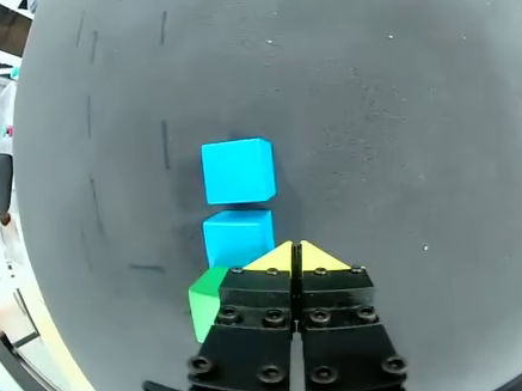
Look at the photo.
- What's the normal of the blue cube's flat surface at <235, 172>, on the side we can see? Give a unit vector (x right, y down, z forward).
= [-0.21, 0.14, -0.97]
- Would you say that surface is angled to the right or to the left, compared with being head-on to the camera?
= left
